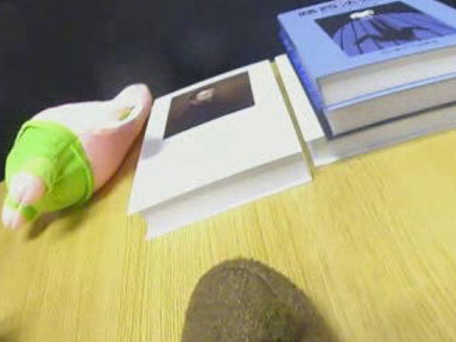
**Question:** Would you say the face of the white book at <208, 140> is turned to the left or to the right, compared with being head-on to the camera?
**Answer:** to the left

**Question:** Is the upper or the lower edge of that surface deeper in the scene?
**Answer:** the upper edge

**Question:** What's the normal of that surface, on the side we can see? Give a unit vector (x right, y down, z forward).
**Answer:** [-0.38, -0.76, -0.53]

